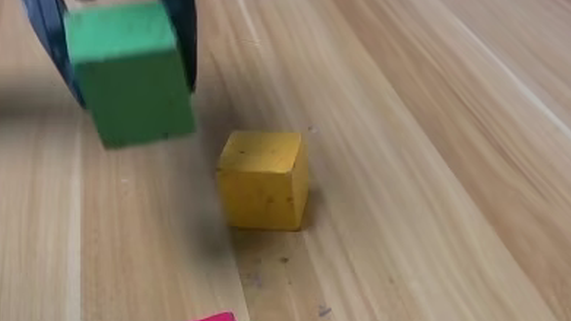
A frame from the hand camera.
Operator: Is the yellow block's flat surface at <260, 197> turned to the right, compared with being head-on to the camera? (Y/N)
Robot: N
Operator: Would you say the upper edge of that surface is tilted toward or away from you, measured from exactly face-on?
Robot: toward
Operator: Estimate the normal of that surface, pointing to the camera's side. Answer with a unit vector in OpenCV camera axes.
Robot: x=-0.20, y=0.53, z=-0.83
